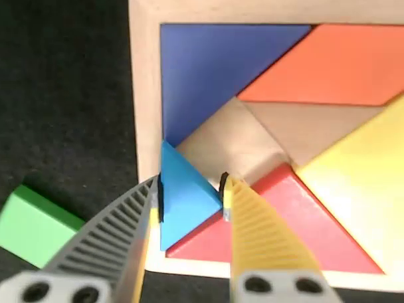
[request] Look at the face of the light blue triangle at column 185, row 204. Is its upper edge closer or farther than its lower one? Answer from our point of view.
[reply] closer
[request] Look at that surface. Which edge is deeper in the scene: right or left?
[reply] left
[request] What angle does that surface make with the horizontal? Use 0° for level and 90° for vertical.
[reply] 1 degree
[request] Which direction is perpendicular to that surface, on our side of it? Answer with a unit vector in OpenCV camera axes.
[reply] [-0.09, 0.43, -0.90]
